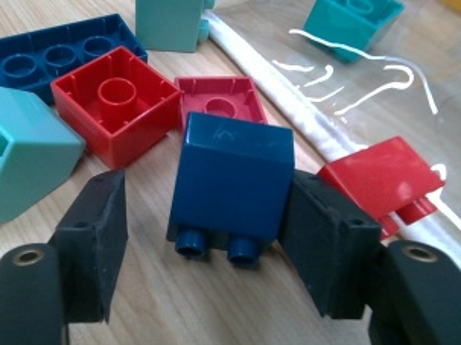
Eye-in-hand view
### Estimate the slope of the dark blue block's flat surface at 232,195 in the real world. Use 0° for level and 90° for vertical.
47 degrees.

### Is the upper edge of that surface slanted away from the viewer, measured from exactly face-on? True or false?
False.

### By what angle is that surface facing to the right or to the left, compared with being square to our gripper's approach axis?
5 degrees to the left.

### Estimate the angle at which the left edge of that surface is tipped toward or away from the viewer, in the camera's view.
5 degrees toward the viewer.

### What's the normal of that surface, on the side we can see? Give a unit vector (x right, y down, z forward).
x=0.07, y=0.23, z=-0.97

